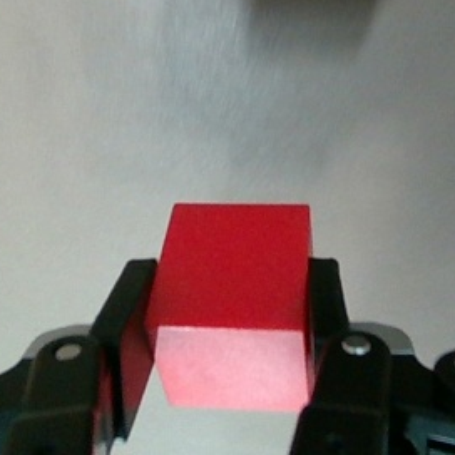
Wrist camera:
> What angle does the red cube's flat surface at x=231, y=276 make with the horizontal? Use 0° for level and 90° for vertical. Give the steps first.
Normal (right, down, forward): [-0.10, -0.65, -0.75]
Up: [-0.11, 0.81, -0.58]
Result: 85°
